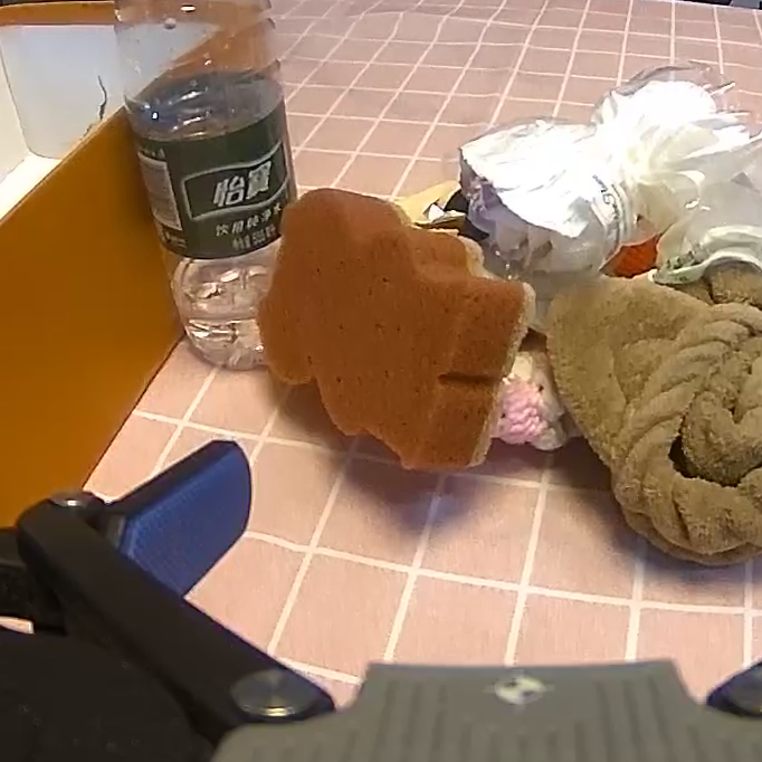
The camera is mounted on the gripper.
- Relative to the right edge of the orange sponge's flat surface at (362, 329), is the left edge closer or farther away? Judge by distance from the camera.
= farther away
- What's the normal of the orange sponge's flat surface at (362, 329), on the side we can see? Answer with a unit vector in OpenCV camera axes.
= [-0.79, -0.02, -0.61]
